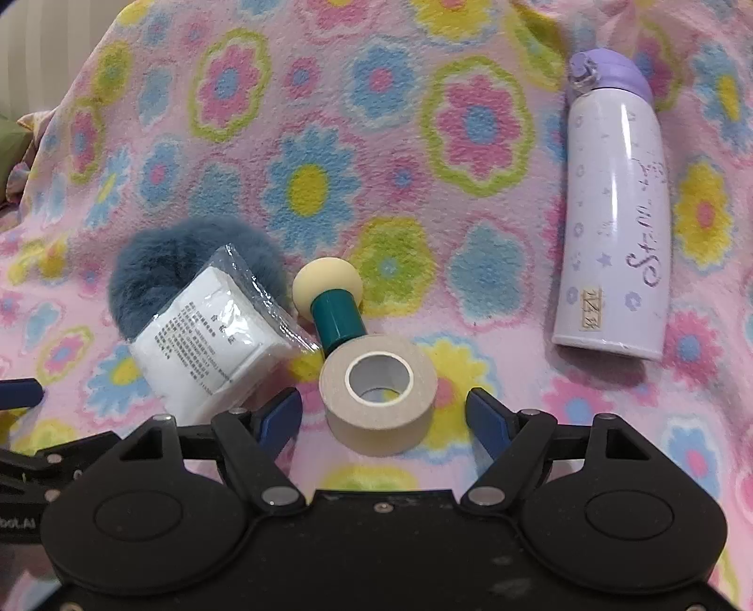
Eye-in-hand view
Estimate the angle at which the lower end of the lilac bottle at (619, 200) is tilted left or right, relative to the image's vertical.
right by 2°
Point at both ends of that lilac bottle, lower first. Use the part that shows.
(610, 353) and (599, 49)
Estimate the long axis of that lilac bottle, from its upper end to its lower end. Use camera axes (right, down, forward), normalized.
(-0.19, 0.98, -0.06)
